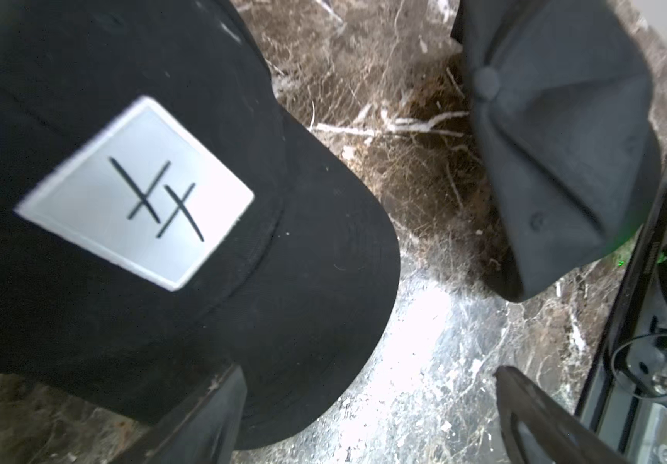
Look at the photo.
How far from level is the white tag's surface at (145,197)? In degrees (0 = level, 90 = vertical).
40°
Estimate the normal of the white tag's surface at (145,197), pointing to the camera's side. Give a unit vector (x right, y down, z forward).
(0.62, 0.24, -0.75)
